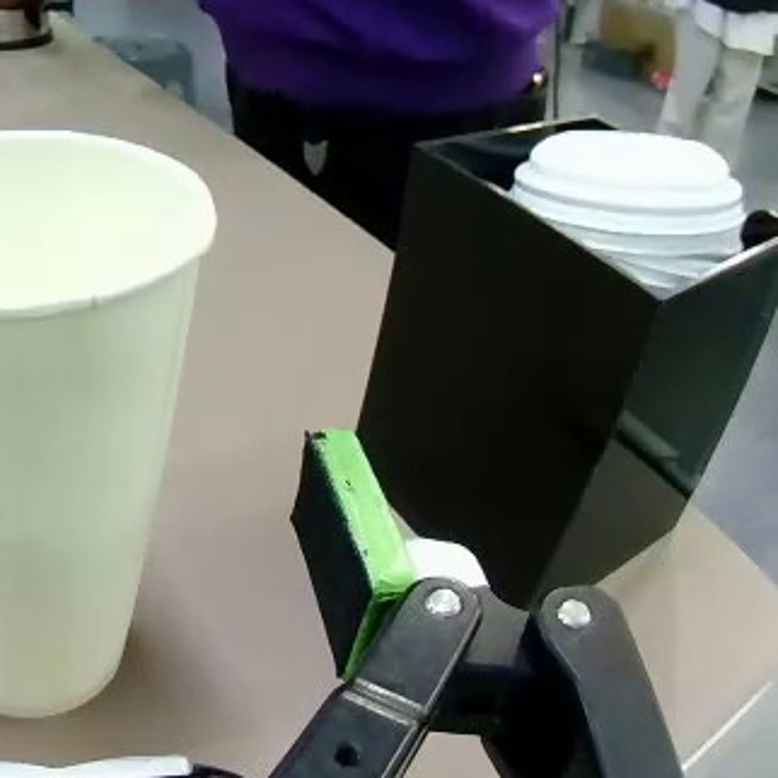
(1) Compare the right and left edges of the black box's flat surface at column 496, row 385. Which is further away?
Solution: Left.
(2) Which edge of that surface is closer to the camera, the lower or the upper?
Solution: Upper.
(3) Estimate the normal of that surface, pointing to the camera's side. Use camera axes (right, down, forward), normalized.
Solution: x=-0.77, y=0.26, z=-0.59
